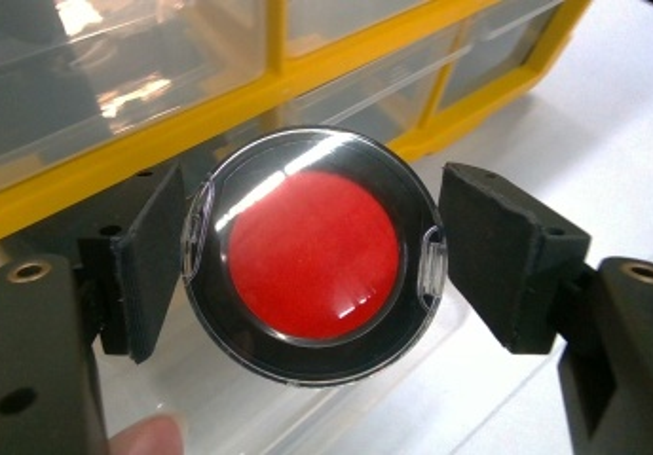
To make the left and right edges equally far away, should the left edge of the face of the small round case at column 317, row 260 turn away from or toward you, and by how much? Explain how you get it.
Normal (right, down, forward): (0.10, -0.20, -0.97)
Result: Turn it away from me by 5°
